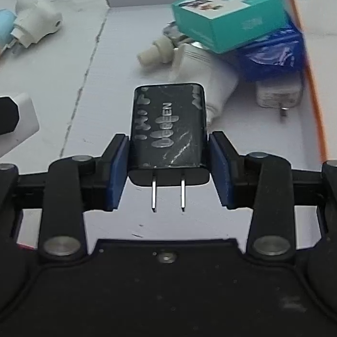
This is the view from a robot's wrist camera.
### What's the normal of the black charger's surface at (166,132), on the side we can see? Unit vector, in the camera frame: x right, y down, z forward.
(-0.08, -0.44, -0.89)

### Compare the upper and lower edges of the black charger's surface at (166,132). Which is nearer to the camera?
The lower edge

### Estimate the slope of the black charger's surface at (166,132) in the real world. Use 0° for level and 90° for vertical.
4°

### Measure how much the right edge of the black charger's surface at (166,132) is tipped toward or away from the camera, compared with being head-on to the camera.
6° toward the camera

